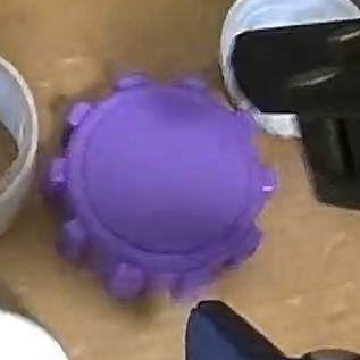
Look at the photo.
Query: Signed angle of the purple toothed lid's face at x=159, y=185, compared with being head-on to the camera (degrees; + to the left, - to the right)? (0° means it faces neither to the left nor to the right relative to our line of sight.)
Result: -9
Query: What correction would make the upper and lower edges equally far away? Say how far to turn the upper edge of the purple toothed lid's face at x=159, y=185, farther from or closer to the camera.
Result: turn it closer to the camera by 18°
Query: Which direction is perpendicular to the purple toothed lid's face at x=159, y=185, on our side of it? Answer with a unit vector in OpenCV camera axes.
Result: x=0.17, y=-0.31, z=-0.94
